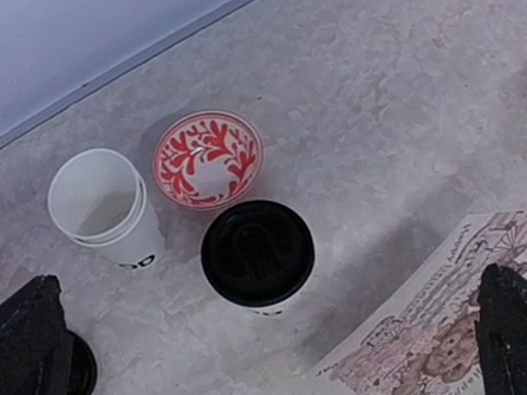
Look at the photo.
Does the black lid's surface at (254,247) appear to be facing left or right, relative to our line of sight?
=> Left
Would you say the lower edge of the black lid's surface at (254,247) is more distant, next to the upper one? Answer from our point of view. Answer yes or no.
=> No
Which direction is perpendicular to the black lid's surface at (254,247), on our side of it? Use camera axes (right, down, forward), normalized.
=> (-0.12, -0.47, -0.88)
